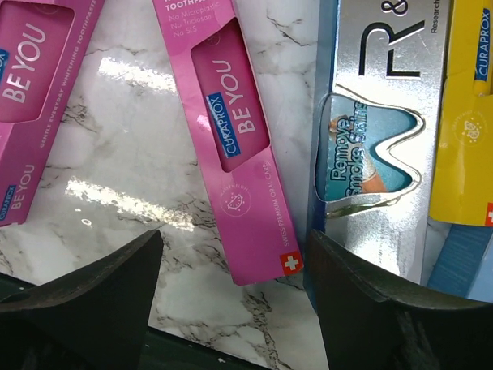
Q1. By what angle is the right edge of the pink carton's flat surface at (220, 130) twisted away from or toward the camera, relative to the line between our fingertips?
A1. 3° toward the camera

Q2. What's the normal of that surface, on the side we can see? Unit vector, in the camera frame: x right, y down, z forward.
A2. (-0.05, 0.03, -1.00)

